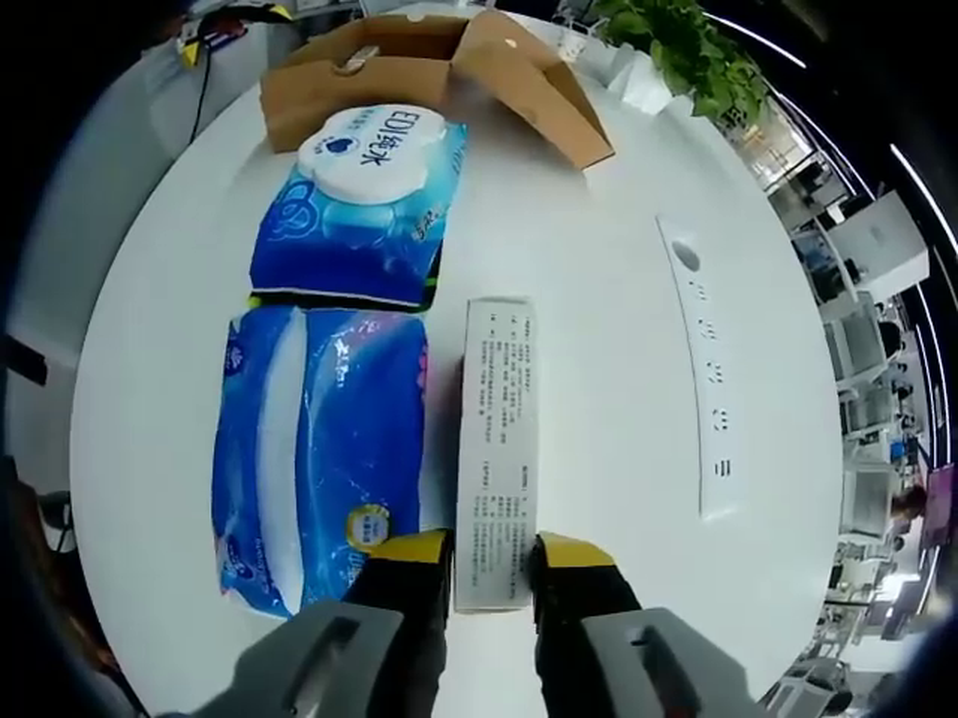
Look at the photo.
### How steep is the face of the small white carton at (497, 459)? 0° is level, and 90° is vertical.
10°

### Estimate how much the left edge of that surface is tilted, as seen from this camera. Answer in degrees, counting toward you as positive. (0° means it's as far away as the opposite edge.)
6

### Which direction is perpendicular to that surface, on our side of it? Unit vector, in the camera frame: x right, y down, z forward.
(0.05, -0.35, -0.94)

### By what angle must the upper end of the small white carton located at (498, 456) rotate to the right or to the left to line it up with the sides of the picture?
Turn it left by 2°

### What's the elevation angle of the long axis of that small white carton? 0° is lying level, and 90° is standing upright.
1°

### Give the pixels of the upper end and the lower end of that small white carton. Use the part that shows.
(502, 298) and (493, 613)

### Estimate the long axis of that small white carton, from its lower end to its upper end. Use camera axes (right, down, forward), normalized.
(0.04, -0.94, 0.35)

